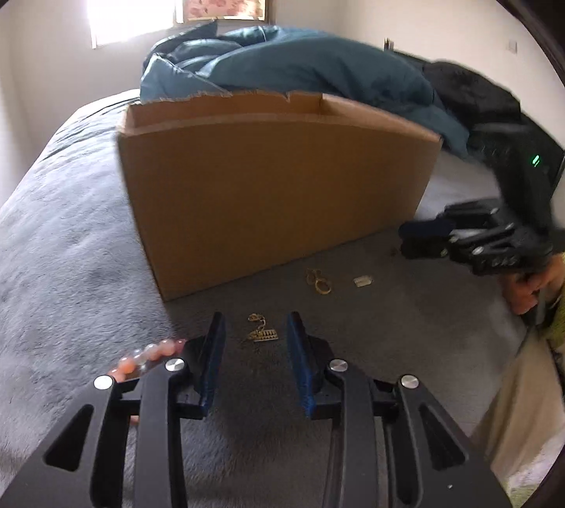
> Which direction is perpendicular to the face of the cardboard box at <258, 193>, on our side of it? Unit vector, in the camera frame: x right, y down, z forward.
(0.49, 0.64, -0.59)
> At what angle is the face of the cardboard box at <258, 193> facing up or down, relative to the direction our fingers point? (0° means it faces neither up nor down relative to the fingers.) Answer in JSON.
{"direction": "down", "degrees": 31}
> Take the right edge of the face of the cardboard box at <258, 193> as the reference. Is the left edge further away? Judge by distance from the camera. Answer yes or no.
No
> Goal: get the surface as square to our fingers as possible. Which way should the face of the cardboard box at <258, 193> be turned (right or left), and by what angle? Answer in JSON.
{"turn": "left", "degrees": 28}
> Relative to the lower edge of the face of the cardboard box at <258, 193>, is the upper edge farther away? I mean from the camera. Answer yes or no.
No
